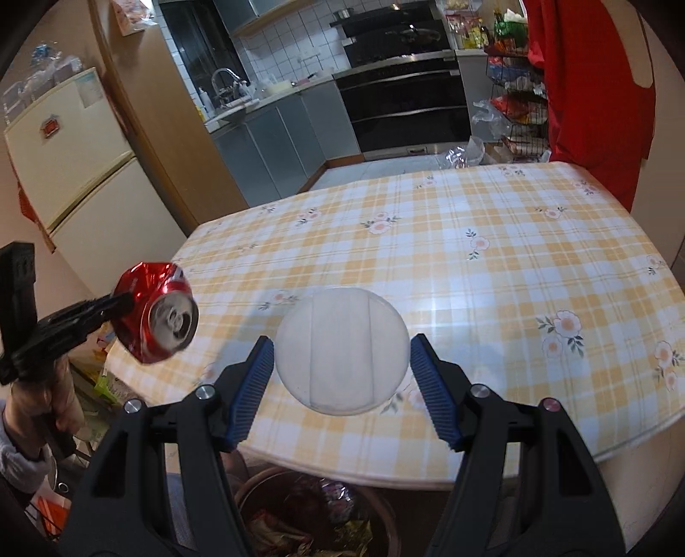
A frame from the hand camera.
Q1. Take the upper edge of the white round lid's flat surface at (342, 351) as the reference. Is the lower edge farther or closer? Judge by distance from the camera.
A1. closer

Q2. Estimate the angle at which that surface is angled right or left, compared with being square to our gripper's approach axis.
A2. 6 degrees left

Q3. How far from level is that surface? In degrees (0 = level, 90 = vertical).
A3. 22 degrees

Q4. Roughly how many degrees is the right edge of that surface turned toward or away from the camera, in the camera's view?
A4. 4 degrees toward the camera

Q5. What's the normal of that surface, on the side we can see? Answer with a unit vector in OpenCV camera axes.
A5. [-0.07, -0.48, -0.87]

